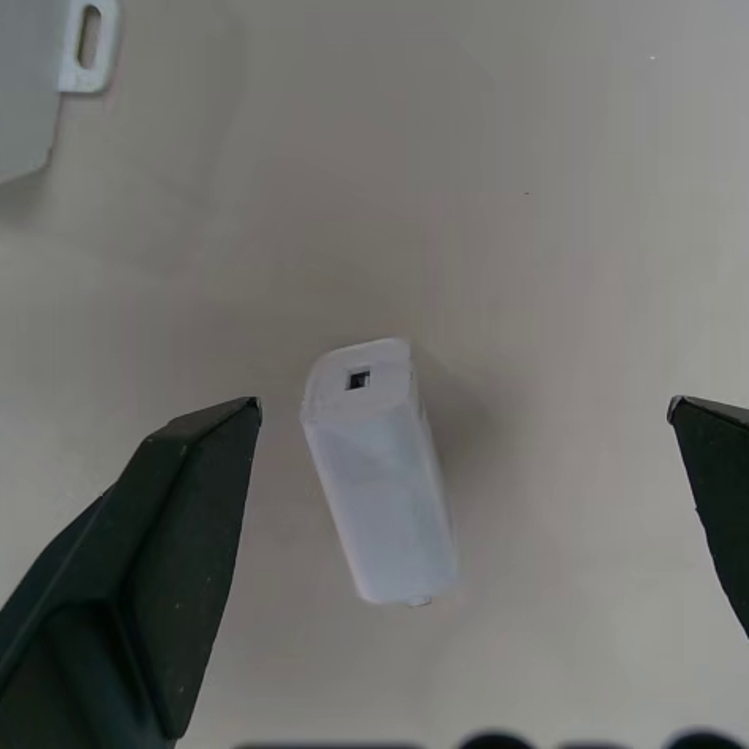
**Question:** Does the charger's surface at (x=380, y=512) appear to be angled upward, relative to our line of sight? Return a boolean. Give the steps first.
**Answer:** Normal (right, down, forward): (-0.01, 0.40, -0.92)
Result: False

